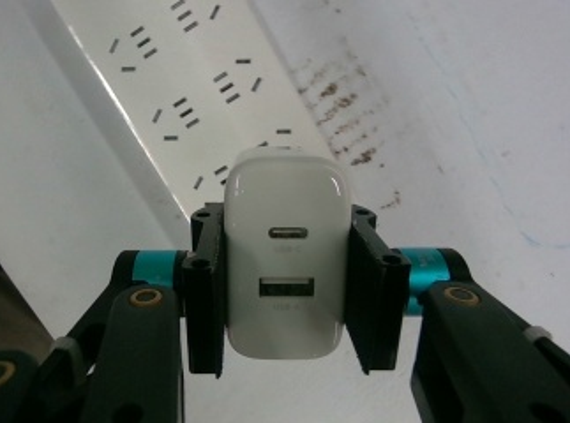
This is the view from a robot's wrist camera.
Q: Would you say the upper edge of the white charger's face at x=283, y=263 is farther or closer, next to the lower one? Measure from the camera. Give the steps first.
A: Normal (right, down, forward): [0.09, 0.18, -0.98]
Result: closer
